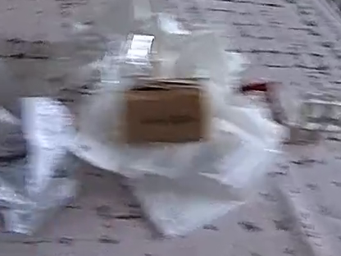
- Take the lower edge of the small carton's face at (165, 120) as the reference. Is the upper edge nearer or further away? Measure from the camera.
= nearer
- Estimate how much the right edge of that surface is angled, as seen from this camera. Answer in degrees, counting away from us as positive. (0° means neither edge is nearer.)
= -1
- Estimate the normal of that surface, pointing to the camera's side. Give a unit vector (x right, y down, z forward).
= [-0.01, 0.27, -0.96]
